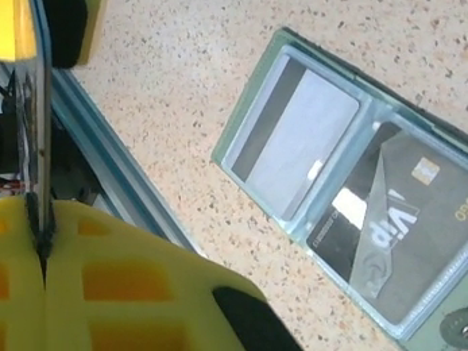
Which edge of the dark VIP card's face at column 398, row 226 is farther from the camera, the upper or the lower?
Lower

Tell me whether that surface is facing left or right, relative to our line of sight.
Left

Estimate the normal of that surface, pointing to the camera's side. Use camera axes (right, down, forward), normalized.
[-0.62, 0.11, -0.78]

